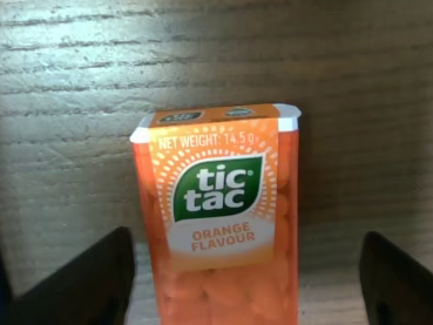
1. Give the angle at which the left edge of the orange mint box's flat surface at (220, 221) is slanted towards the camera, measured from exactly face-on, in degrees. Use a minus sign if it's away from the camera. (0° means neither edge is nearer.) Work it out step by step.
Normal (right, down, forward): [0.01, 0.35, -0.94]
Result: 1
